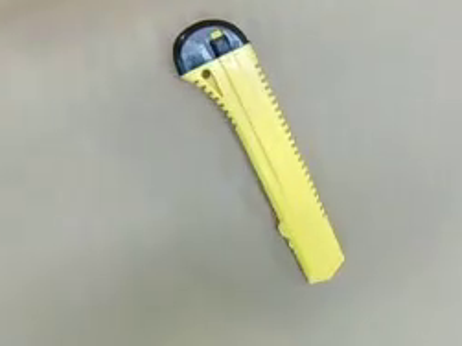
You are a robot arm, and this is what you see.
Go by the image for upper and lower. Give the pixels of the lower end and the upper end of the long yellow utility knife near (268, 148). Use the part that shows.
(331, 277) and (201, 20)
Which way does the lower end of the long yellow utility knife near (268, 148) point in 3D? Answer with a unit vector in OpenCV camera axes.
(0.45, 0.87, 0.19)
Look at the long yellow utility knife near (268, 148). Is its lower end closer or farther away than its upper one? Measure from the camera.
Farther away.
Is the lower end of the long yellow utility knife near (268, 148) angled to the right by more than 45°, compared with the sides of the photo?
No.
